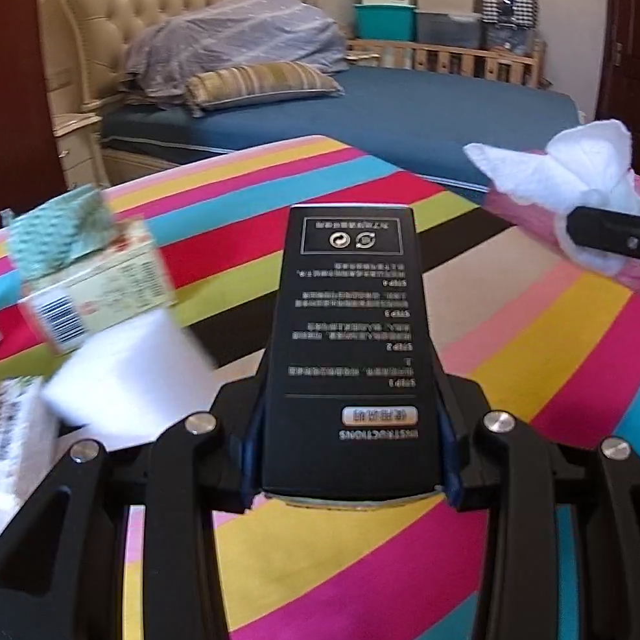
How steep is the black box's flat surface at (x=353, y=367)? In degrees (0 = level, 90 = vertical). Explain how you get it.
Normal (right, down, forward): (-0.03, -0.49, -0.87)
Up: (-0.05, -0.73, -0.68)
Result: 18 degrees

